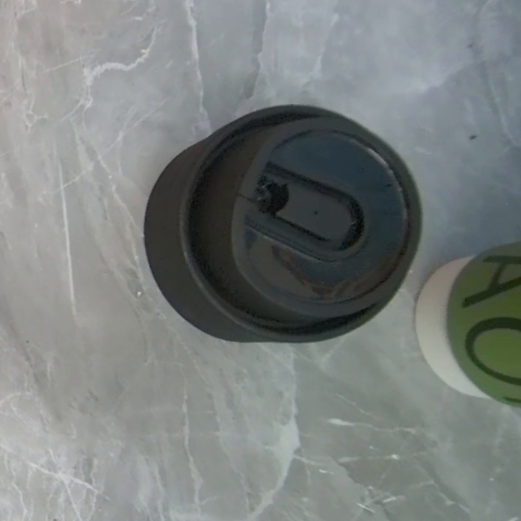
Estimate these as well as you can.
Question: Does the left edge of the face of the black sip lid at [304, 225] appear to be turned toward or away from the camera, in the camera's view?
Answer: toward the camera

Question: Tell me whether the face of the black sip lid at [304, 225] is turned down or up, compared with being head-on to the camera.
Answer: up

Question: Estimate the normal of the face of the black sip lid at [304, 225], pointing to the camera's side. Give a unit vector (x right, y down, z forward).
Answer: [0.57, -0.09, -0.82]

